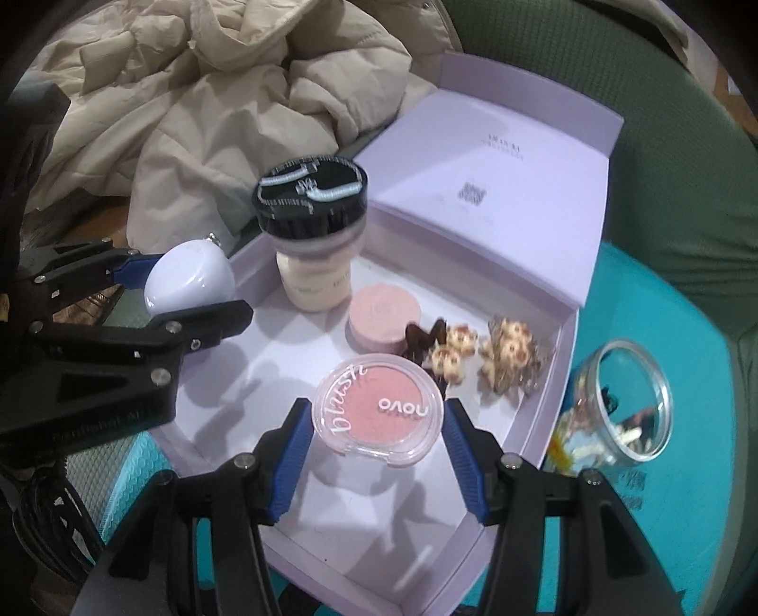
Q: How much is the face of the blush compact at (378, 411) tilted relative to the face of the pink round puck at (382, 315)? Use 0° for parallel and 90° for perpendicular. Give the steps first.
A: Normal (right, down, forward): (0.01, -0.66, -0.75)
Other normal: (-0.01, -0.57, -0.82)
Result: 7°.
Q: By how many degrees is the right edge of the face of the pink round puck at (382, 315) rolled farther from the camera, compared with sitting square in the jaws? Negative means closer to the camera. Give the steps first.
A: Normal (right, down, forward): (-0.01, -0.57, -0.82)
Line between the fingertips: (1.00, 0.00, 0.02)
Result: -1
